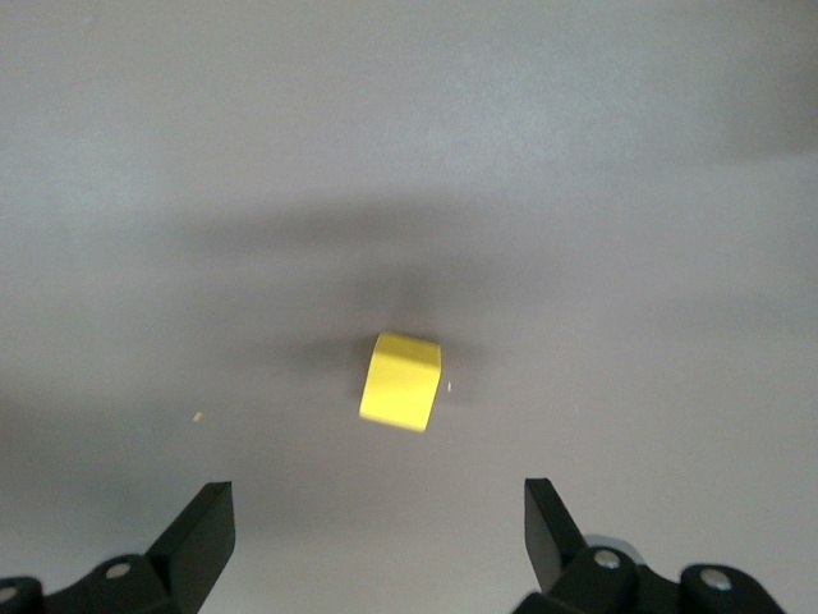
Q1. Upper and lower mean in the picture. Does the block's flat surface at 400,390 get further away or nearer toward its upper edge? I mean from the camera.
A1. nearer

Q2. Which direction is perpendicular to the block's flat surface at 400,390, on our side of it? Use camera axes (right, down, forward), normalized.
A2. (-0.14, 0.28, -0.95)

